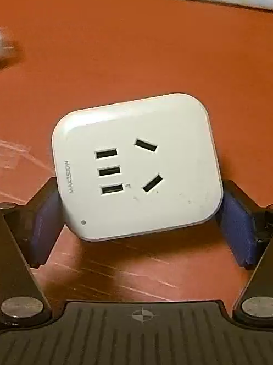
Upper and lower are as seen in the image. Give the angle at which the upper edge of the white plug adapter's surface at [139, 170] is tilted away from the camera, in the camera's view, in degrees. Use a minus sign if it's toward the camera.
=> 5
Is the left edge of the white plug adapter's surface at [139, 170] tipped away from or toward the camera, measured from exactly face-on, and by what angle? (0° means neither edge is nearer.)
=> 2 degrees away
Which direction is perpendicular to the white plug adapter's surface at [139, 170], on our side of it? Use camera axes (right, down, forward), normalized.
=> [-0.04, -0.06, -1.00]
